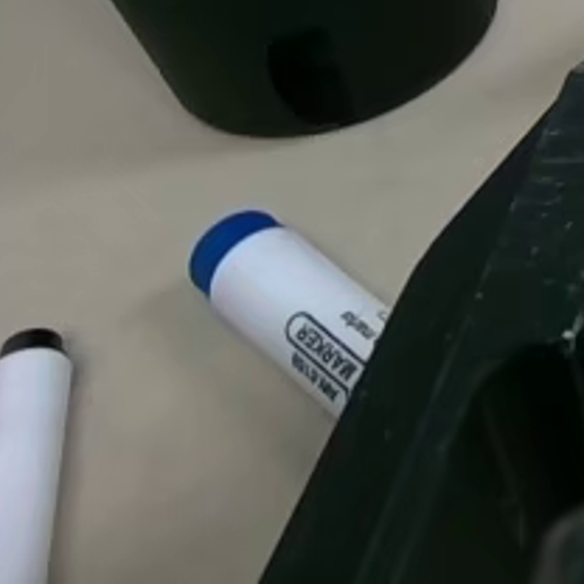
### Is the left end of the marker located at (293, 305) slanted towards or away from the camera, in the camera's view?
Away.

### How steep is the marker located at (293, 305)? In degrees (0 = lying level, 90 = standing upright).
3 degrees.

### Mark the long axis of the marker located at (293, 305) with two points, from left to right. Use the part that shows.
(212, 229) and (373, 378)

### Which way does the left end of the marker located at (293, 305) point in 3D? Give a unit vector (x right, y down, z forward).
(-0.54, -0.53, 0.65)

